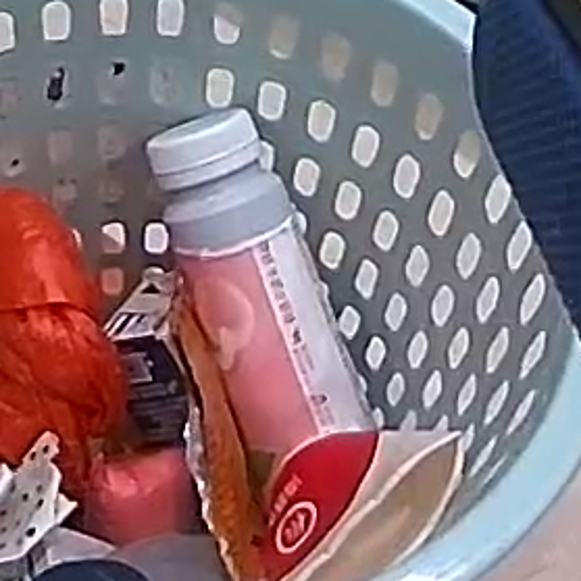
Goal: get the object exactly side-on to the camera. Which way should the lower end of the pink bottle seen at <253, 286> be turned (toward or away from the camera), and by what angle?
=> turn it toward the camera by 9°
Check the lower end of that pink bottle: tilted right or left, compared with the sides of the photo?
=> right
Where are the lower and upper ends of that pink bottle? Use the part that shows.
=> <315, 449> and <192, 122>
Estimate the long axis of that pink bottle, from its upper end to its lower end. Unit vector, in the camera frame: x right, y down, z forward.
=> (0.35, 0.92, 0.16)
